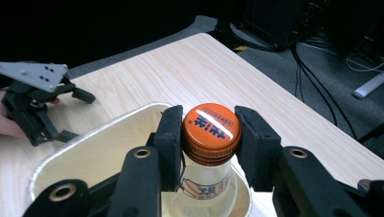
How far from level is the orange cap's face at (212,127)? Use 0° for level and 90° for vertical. 5°
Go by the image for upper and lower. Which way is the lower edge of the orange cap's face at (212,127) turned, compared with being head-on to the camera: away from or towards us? towards
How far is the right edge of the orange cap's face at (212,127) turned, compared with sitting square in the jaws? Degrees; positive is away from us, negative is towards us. 3
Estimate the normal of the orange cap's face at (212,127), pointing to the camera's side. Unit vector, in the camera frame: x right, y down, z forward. x=0.06, y=-0.69, z=-0.72
